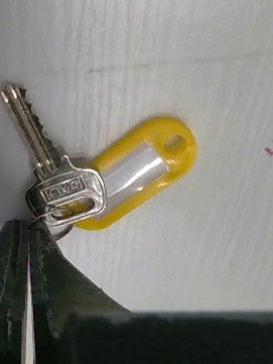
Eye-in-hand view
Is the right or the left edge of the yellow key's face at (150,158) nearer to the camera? the left edge
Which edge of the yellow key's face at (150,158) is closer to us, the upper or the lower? the upper edge
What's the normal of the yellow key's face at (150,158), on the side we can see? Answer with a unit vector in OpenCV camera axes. x=0.27, y=0.60, z=-0.76
